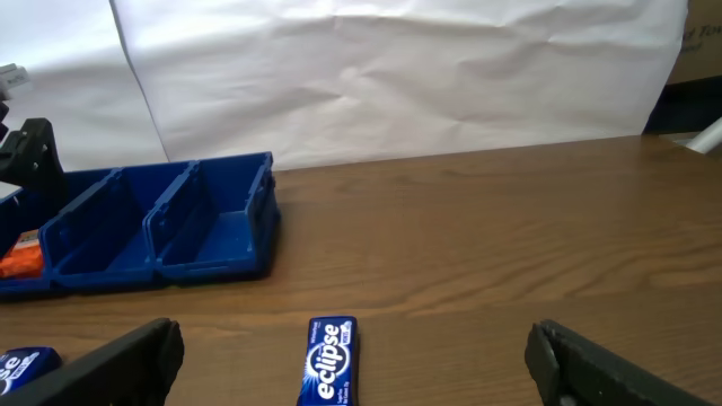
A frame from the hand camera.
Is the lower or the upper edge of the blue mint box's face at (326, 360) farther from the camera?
the upper edge
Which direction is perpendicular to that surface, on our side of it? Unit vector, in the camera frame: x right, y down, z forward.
(-0.05, -0.86, -0.51)
